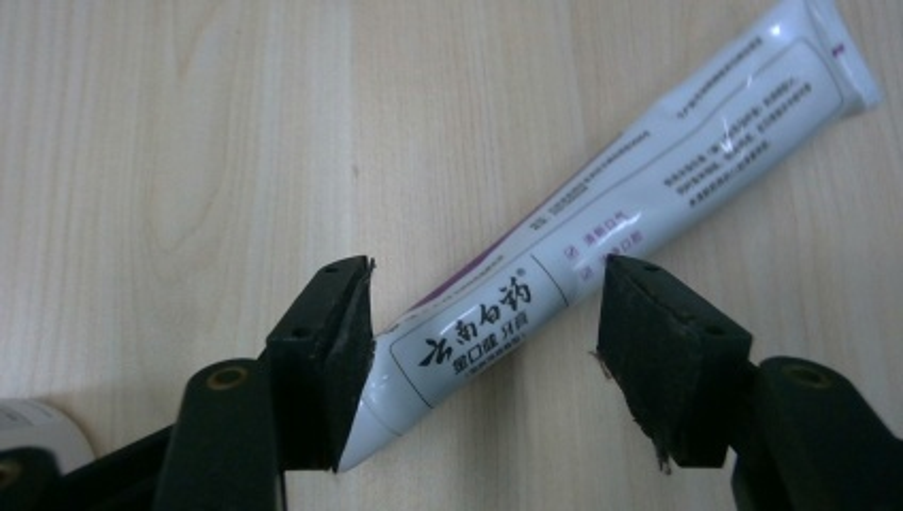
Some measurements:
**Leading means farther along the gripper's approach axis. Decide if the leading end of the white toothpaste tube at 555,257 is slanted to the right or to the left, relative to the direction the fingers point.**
Right.

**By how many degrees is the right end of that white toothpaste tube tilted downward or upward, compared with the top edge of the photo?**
Up by 38°.

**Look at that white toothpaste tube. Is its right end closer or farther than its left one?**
Farther.

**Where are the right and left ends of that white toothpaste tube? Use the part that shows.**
853,21 and 320,441

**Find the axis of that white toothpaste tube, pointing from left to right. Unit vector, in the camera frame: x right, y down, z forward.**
(0.79, -0.59, 0.17)

